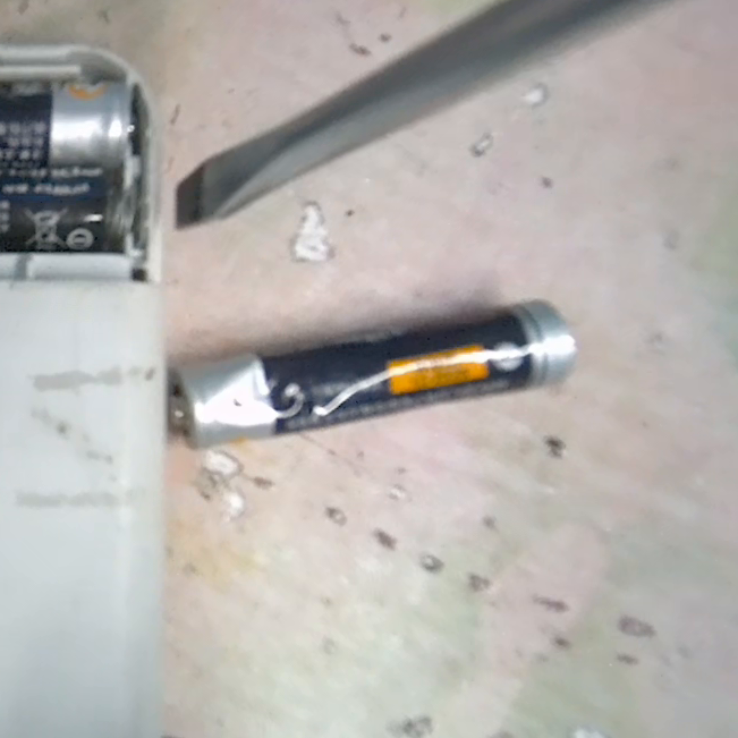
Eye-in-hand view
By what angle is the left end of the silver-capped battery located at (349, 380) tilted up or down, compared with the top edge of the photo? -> 11 deg down
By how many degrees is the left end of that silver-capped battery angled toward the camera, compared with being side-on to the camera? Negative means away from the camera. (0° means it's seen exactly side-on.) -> 22
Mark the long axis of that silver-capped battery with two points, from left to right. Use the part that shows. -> (169, 417) and (574, 336)
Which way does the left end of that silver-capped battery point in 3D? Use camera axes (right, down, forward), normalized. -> (-0.90, 0.21, -0.38)
